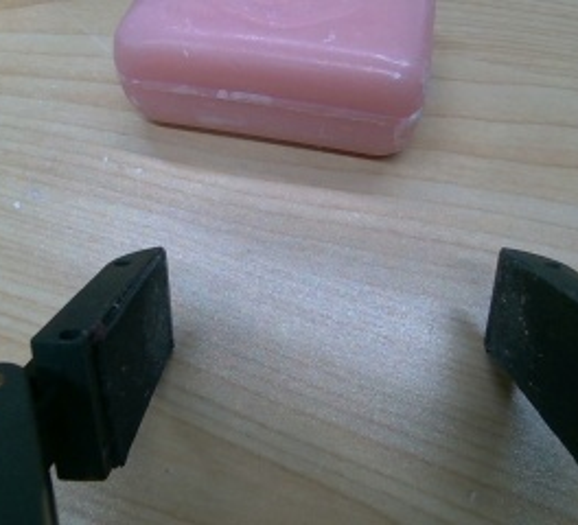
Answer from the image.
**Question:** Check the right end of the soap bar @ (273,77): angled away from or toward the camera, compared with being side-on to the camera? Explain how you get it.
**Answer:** Ends: right (427,85); left (115,69)
Axis, left to right (right, down, forward): x=0.99, y=0.10, z=-0.12
Result: toward

